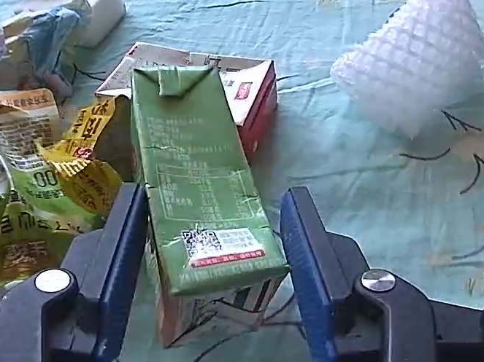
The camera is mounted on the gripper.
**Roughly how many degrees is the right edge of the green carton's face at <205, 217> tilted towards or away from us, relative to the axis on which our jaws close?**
7° away

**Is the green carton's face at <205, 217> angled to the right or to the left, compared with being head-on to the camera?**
right

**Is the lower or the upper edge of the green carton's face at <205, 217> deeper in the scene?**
upper

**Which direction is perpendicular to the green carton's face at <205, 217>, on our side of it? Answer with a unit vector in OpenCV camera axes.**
x=0.16, y=-0.69, z=-0.71

